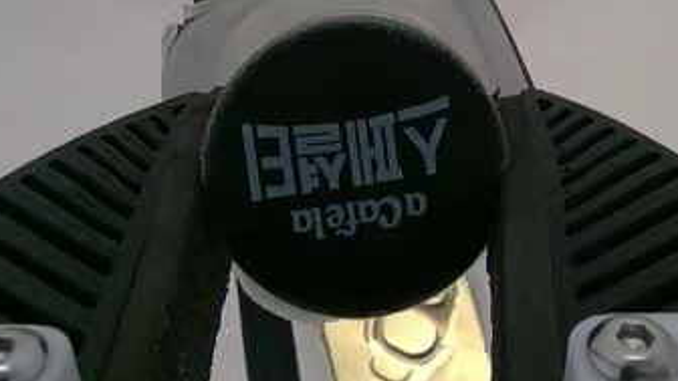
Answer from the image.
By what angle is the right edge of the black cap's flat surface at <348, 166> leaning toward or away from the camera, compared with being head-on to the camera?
1° toward
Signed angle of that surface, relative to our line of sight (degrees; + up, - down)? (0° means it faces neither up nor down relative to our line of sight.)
-14
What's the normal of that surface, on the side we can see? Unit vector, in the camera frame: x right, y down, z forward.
(-0.04, 0.27, -0.96)
